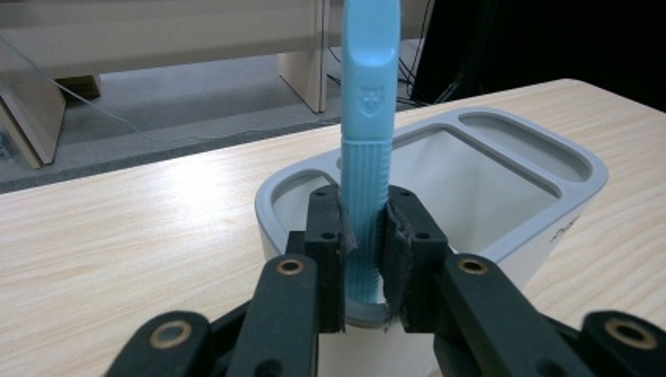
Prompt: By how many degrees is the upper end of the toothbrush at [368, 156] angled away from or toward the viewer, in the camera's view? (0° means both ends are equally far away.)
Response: 20 deg toward the viewer

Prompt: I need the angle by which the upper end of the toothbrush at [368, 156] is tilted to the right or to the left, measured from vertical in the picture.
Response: 2 deg to the right

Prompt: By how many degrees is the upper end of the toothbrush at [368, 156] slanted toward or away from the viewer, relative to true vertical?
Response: 17 deg away from the viewer

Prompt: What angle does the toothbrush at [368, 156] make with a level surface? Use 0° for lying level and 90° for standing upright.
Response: 72 deg

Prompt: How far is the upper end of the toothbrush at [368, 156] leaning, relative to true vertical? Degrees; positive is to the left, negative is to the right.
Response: 6

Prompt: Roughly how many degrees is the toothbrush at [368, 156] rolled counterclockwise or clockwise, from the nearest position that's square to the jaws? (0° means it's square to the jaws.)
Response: 0 deg

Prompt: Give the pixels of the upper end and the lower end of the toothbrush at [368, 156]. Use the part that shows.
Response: [373, 0] and [362, 301]

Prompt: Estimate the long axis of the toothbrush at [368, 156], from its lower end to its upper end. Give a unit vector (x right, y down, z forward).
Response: x=0.00, y=-0.93, z=-0.37

